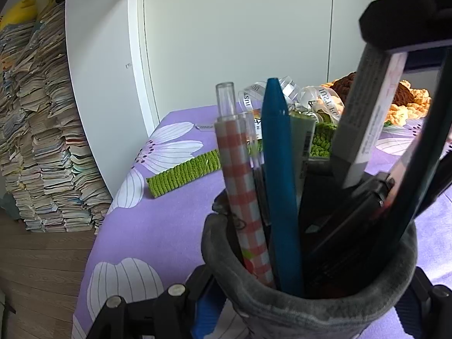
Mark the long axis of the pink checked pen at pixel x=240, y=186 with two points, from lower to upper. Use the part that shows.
x=265, y=288 and x=224, y=83
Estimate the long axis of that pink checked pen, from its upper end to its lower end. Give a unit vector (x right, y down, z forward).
(0.19, 0.98, 0.11)
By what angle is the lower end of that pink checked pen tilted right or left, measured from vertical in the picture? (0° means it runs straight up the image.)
11 degrees right
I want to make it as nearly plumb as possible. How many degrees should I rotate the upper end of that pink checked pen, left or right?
turn it 2 degrees right
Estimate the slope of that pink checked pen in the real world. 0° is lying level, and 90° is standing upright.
63 degrees
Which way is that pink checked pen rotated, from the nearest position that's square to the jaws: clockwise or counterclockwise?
counterclockwise
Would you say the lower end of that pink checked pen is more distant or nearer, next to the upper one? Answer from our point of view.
more distant
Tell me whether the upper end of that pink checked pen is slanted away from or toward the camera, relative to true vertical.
away
